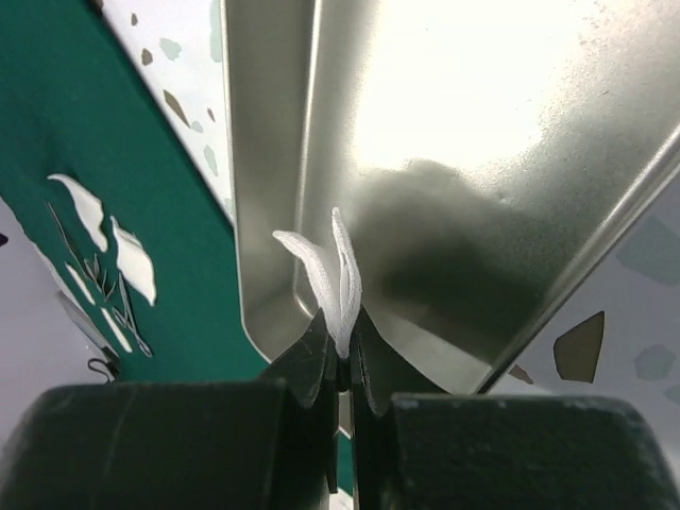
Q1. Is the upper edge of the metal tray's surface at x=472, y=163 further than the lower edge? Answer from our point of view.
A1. no

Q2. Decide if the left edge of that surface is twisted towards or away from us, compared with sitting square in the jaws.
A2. away

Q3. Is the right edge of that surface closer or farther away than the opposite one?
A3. closer

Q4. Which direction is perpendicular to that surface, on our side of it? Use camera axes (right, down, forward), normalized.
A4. x=-0.64, y=0.48, z=-0.60

